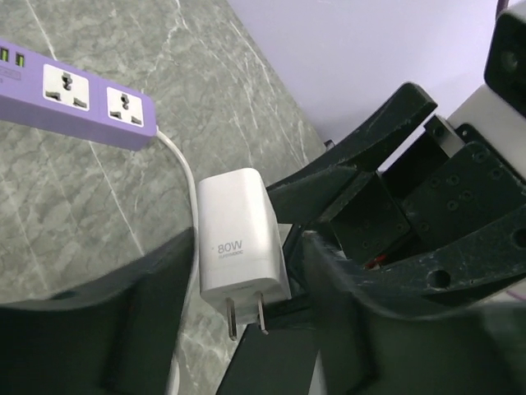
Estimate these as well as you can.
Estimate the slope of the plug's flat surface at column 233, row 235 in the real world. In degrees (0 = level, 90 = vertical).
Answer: 59 deg
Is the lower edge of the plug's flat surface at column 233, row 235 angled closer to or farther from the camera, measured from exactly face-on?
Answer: closer
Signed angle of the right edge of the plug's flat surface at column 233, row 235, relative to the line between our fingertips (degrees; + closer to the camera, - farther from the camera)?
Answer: 12
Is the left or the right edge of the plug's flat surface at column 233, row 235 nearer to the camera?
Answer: right
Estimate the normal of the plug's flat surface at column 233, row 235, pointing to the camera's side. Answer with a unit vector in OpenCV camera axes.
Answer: (-0.21, -0.55, -0.81)
